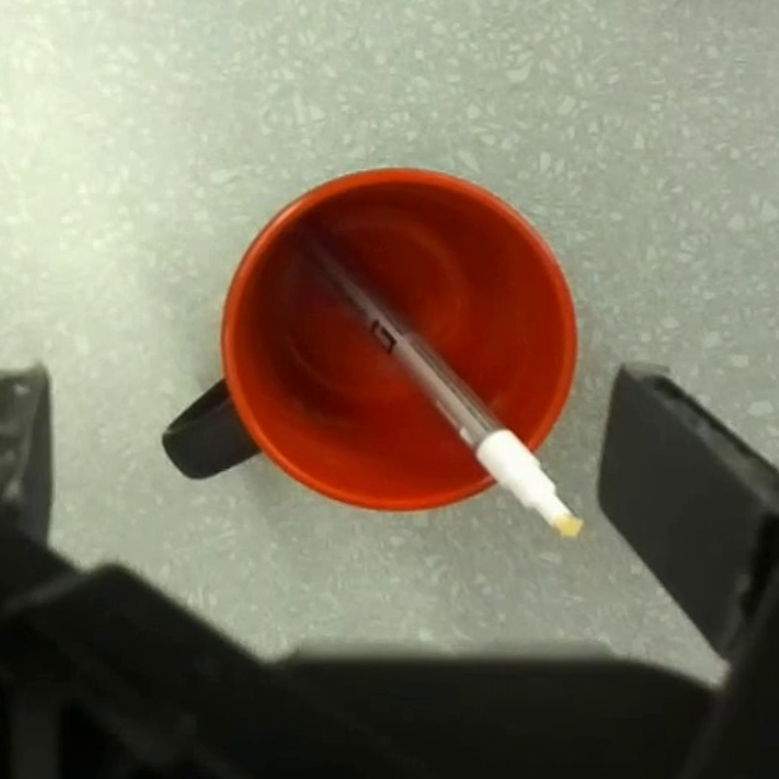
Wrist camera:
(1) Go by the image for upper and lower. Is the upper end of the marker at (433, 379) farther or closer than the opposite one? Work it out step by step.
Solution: Ends: upper (304, 237); lower (575, 535)
Axis, lower to upper (right, down, forward): (-0.51, -0.62, 0.60)
Result: farther
